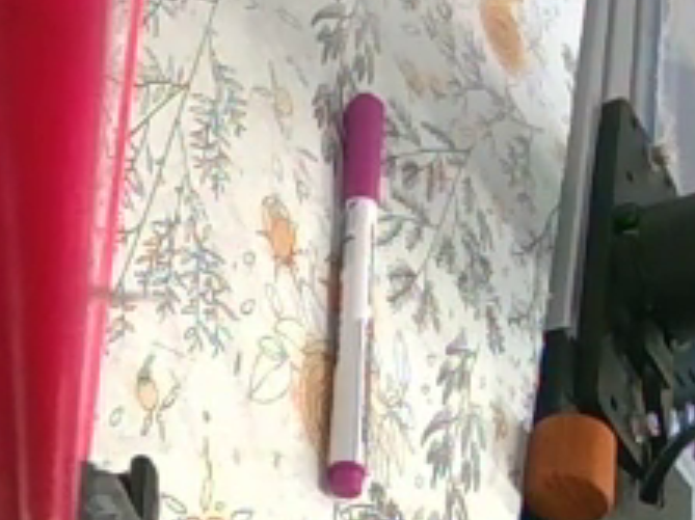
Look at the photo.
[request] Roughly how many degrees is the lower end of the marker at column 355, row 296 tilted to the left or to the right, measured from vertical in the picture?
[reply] 3 deg to the left
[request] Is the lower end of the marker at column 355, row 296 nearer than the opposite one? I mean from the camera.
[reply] yes
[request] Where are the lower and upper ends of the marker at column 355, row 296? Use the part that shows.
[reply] column 344, row 497 and column 365, row 94
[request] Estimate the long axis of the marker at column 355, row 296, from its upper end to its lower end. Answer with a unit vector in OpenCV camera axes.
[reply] [-0.04, 0.83, -0.56]
